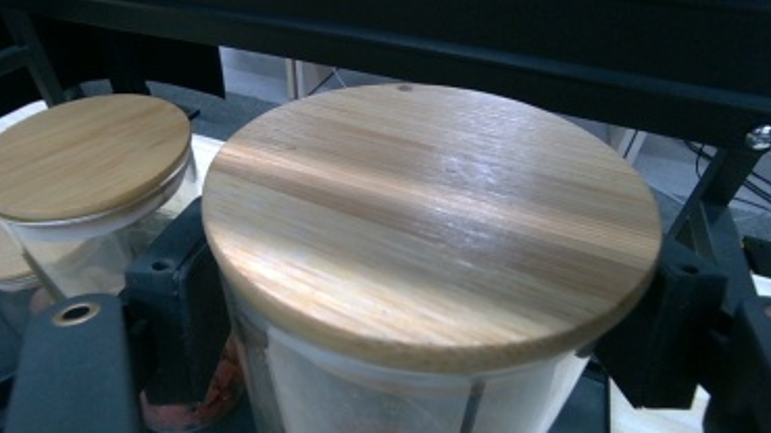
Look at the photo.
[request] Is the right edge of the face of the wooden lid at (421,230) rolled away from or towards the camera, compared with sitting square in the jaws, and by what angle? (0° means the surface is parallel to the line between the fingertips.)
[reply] 0°
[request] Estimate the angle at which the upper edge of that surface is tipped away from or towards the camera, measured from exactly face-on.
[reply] 46° away
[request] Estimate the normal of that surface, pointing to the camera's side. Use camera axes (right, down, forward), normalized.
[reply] x=0.05, y=-0.73, z=-0.68
